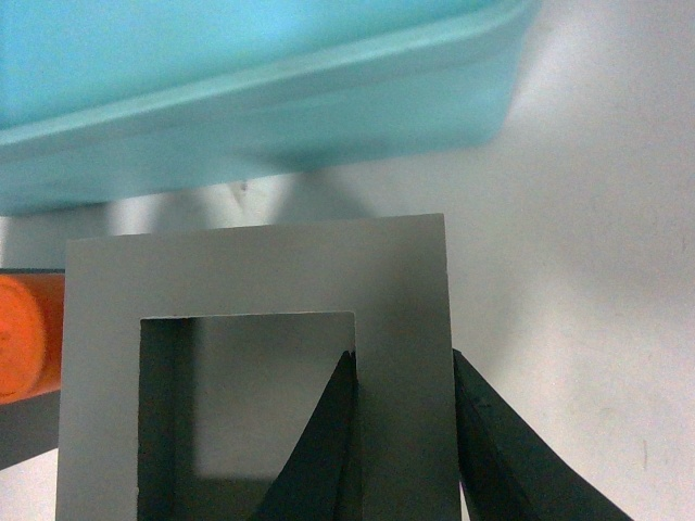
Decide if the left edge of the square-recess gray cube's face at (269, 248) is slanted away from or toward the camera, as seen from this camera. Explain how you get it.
Normal (right, down, forward): (-0.13, -0.12, -0.98)
Result: Away

